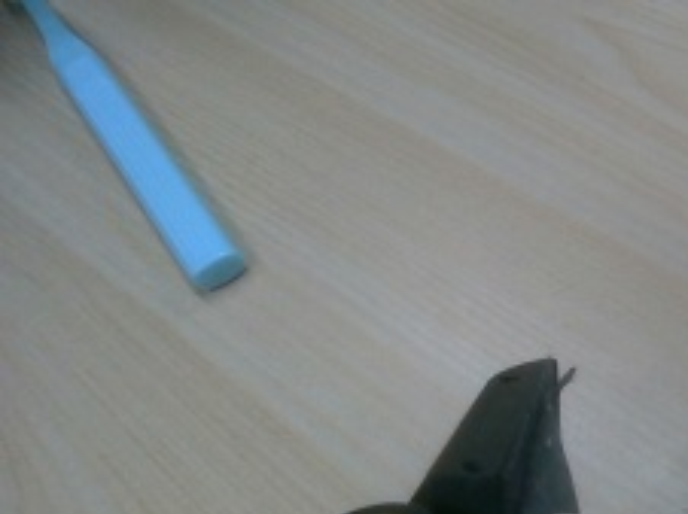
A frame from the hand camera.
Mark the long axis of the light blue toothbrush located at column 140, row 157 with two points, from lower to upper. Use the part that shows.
column 225, row 282 and column 28, row 0
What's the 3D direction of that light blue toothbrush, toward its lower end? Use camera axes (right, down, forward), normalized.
[0.43, 0.58, -0.69]
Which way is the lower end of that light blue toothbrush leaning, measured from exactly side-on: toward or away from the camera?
Toward the camera
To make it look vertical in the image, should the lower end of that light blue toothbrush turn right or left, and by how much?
Turn it left by 35 deg
